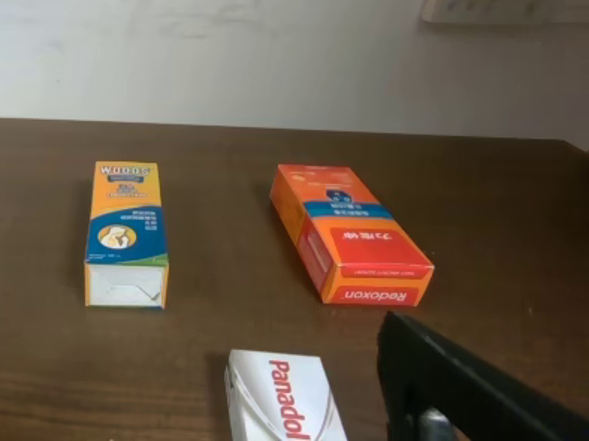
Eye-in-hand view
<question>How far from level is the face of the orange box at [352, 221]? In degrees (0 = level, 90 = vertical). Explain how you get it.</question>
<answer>Normal (right, down, forward): (0.19, -0.82, -0.54)
Up: (0.21, -0.83, -0.52)
Result: 1 deg</answer>
